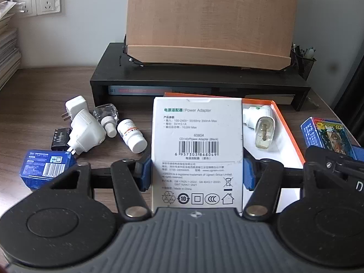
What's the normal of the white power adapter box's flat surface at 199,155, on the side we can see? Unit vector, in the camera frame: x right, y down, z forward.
[-0.08, -0.06, -0.99]
